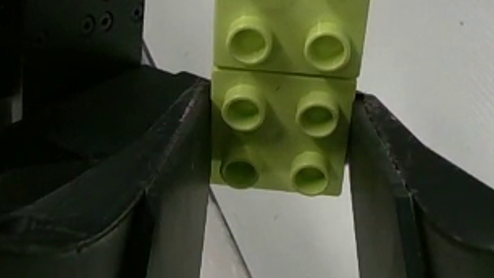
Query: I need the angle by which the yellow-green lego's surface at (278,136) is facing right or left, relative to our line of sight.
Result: 6 degrees left
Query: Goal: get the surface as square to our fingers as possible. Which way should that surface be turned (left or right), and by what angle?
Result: Turn it 5 degrees right
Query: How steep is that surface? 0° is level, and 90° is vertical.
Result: 48 degrees
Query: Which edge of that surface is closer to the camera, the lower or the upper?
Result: Upper
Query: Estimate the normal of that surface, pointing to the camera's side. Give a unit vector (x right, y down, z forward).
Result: x=-0.13, y=0.52, z=-0.84
